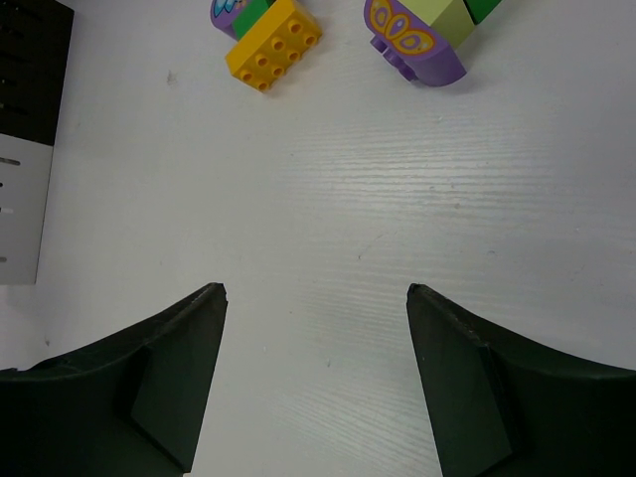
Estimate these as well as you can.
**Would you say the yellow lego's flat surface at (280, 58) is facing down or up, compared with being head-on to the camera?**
down

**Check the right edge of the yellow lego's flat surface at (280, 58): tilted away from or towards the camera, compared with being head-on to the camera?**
away from the camera

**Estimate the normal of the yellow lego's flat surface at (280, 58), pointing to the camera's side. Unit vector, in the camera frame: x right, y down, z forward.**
x=0.33, y=0.87, z=-0.38

